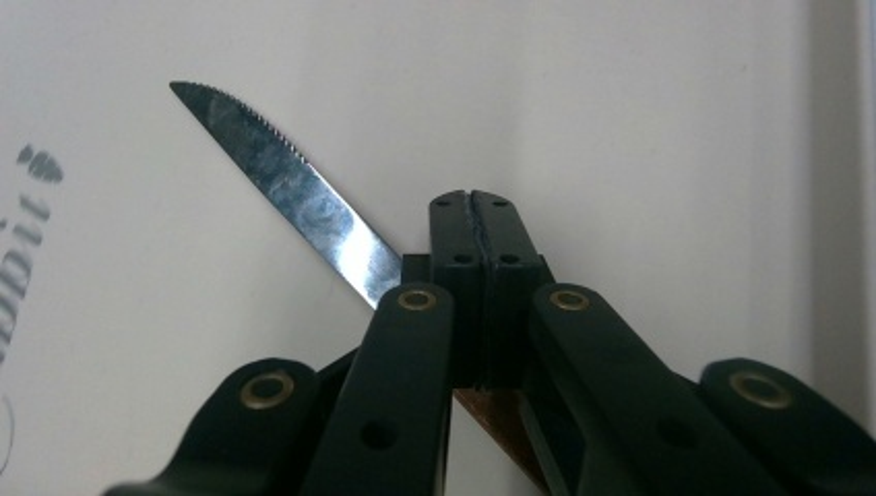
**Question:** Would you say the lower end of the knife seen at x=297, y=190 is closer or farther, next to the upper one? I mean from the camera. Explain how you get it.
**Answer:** Ends: lower x=393, y=288; upper x=182, y=73
Axis, upper to lower (right, down, forward): (0.70, 0.66, -0.26)
Result: closer

